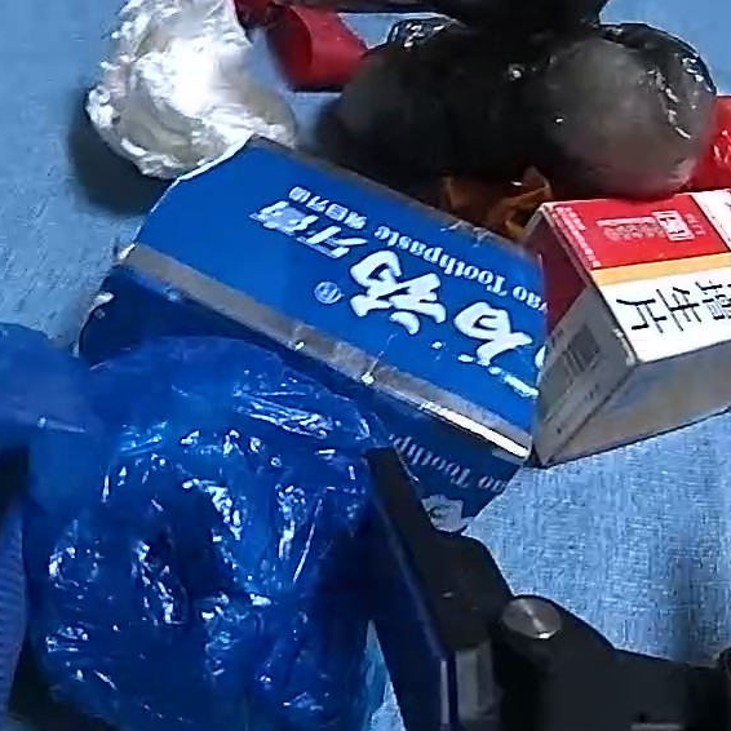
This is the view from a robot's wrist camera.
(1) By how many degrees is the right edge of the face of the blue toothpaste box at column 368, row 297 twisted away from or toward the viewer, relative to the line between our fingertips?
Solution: 6° away from the viewer
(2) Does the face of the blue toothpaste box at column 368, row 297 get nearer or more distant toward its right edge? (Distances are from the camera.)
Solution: more distant
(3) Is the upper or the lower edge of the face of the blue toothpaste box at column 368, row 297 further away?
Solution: the upper edge
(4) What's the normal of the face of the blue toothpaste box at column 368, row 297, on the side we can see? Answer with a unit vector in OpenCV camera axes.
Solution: x=0.29, y=-0.56, z=-0.77
